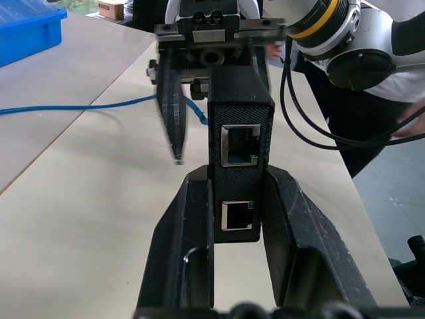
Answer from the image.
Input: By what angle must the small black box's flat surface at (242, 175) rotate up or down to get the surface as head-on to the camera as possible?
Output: Turn it 25 deg up.
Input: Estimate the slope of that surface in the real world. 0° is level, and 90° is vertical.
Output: 71 deg.
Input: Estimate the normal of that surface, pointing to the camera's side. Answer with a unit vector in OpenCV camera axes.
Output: x=0.06, y=0.35, z=-0.93
